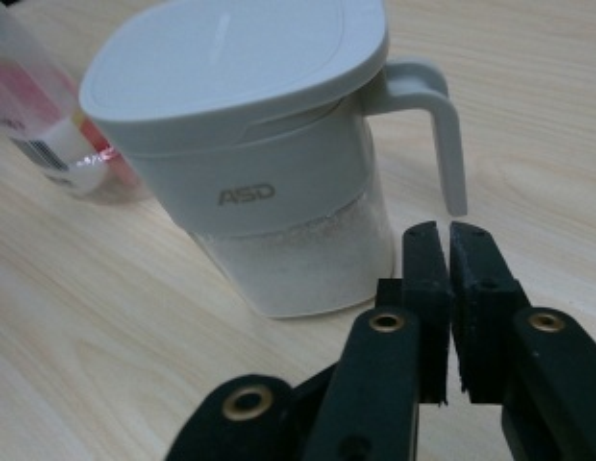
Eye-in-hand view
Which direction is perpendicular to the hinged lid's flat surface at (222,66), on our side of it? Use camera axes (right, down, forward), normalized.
(-0.29, -0.59, -0.76)
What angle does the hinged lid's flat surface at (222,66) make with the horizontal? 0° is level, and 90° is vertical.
2 degrees.
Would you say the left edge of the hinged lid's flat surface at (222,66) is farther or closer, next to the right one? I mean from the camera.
Farther.
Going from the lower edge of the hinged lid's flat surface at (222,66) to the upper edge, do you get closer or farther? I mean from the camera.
Farther.
